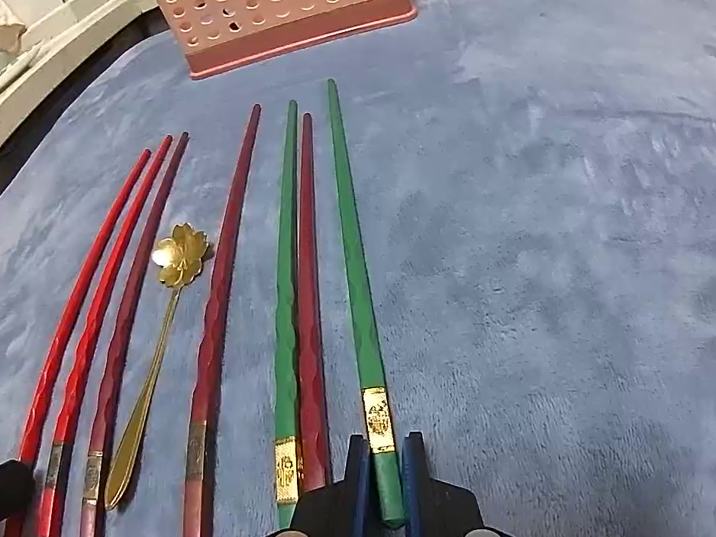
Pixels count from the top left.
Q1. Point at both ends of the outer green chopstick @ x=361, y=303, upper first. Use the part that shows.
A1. x=331, y=79 and x=394, y=527

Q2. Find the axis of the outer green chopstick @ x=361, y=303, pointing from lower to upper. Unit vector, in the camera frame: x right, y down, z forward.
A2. x=-0.10, y=-0.73, z=0.67

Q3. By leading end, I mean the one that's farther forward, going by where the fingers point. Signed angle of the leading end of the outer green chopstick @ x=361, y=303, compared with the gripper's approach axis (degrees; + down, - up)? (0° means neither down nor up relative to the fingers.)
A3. -41

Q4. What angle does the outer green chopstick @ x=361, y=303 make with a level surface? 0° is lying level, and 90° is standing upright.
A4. 0°

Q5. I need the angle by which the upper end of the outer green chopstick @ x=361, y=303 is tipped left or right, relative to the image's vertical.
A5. 8° left

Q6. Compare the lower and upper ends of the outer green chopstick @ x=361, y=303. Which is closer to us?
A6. The lower end

